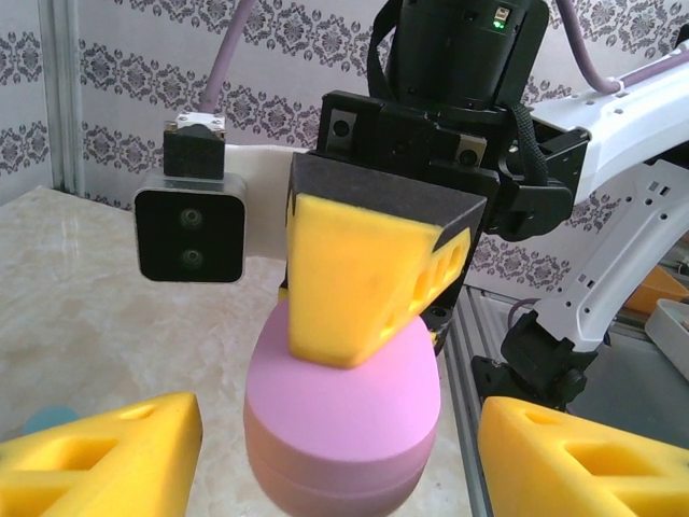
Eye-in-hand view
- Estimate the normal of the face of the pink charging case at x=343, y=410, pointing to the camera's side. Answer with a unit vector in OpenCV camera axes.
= [0.09, -0.81, -0.58]
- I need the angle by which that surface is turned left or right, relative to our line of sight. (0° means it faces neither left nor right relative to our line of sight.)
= 6 degrees right
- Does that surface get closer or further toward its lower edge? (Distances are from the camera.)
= closer
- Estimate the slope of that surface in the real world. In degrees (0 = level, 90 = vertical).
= 11 degrees
